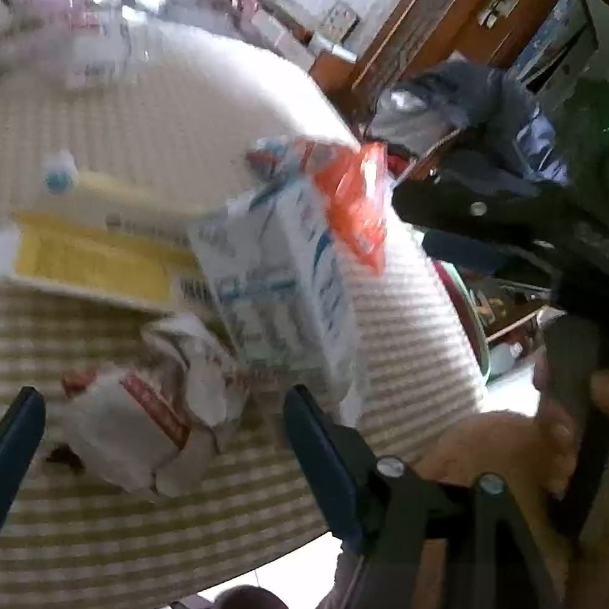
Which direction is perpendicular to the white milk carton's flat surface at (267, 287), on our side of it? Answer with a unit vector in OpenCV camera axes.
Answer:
(-0.31, 0.36, -0.88)
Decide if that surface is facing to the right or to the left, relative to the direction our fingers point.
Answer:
Left.
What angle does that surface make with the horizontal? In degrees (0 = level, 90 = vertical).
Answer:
75 deg.
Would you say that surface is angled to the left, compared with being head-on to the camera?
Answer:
Yes.
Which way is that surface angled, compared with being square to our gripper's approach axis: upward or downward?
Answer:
Down.
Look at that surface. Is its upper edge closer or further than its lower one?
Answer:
Closer.
